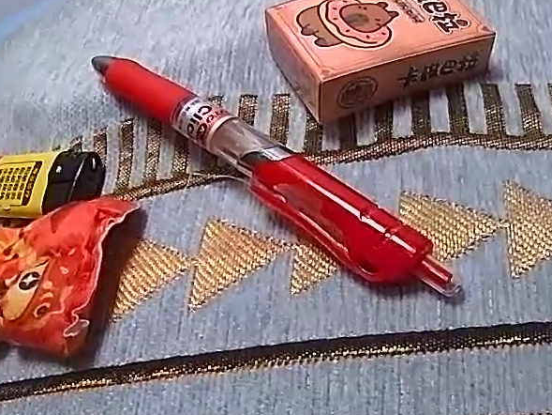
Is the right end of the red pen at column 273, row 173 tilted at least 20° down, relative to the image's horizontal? yes
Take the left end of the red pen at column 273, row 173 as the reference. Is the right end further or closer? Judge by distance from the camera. closer
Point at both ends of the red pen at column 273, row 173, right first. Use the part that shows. column 450, row 302 and column 94, row 56
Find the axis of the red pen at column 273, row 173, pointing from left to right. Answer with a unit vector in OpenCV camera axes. (0.64, 0.49, -0.59)
